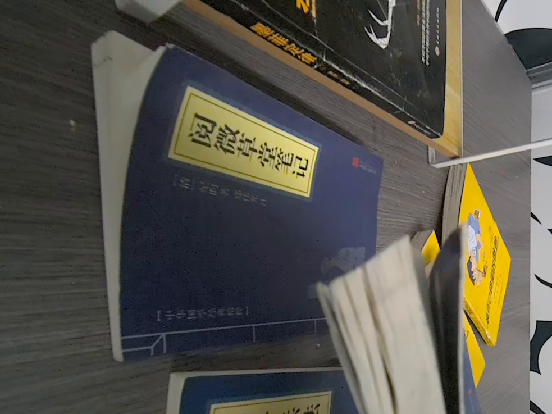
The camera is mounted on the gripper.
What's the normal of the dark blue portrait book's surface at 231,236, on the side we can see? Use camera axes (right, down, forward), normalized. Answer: (0.65, 0.05, -0.76)
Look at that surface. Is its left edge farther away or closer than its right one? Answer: Closer.
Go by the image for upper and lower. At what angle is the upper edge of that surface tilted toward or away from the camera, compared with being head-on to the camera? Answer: Toward the camera by 6 deg.
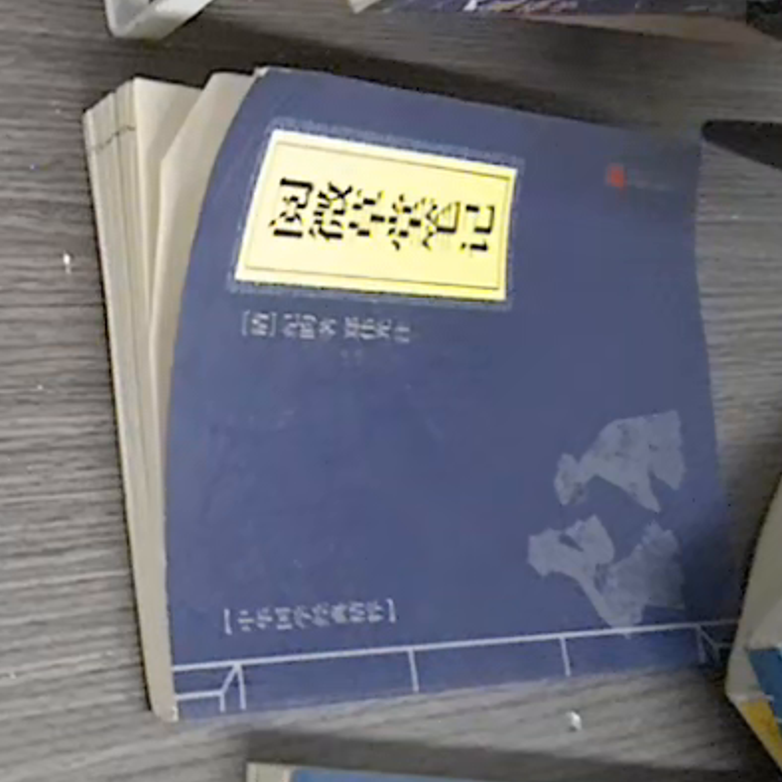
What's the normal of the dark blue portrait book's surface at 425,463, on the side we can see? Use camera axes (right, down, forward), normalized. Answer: (0.73, -0.08, -0.67)
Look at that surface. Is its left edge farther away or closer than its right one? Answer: Closer.
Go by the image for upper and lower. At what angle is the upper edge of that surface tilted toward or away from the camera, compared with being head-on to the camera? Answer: Away from the camera by 4 deg.
